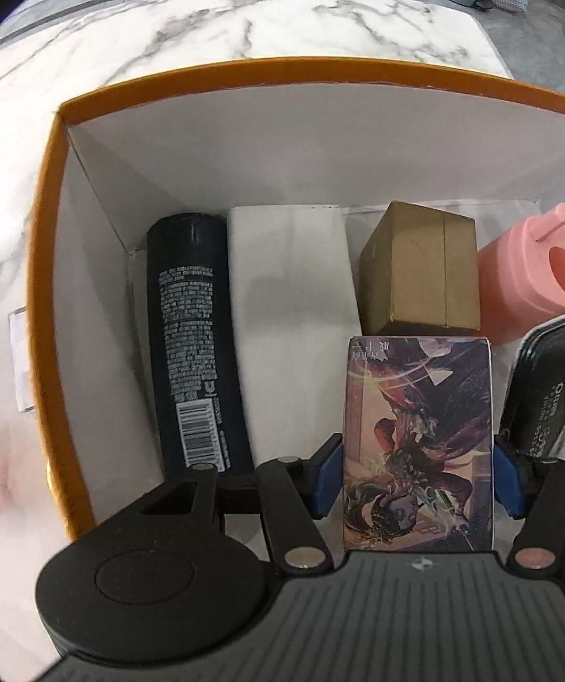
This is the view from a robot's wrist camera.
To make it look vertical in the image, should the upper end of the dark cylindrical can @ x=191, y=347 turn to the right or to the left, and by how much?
Turn it 7 degrees right.
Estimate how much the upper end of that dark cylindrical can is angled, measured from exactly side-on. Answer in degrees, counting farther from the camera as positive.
16
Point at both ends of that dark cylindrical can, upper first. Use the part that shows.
x=185, y=213 and x=215, y=479
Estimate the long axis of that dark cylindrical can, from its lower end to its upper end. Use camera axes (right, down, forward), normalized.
[-0.17, -0.96, 0.23]
